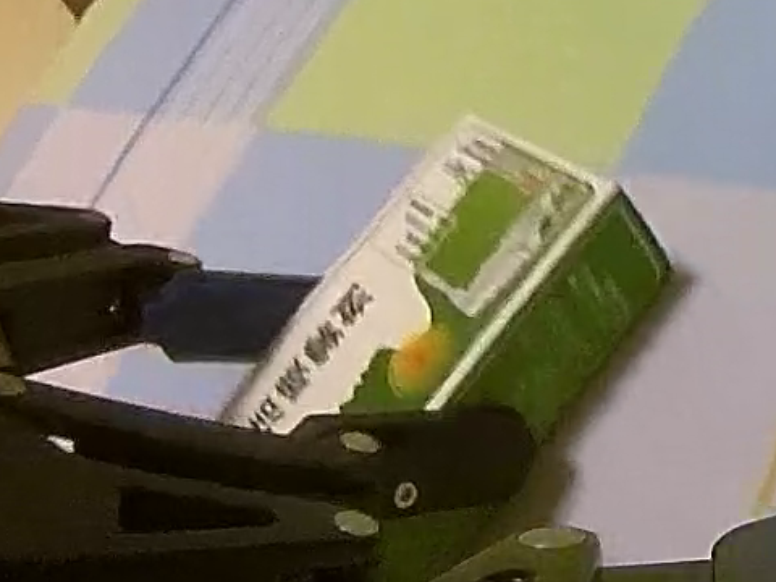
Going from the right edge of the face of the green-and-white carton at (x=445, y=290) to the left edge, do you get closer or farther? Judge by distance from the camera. Farther.
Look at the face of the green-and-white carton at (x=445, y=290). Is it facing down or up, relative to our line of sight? Up.
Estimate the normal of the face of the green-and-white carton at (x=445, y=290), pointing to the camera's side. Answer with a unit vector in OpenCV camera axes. x=-0.46, y=-0.55, z=-0.70
